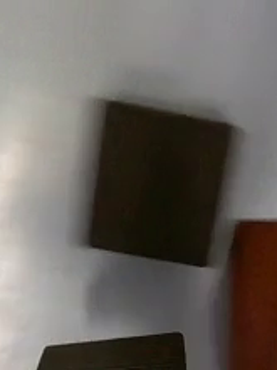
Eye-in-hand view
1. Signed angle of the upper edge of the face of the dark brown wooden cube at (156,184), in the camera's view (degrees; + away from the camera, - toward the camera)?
-5
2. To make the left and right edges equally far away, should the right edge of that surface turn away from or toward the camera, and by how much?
Turn it away from the camera by 1 degree
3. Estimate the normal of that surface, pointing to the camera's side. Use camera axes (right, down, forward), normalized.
[-0.05, 0.09, -1.00]
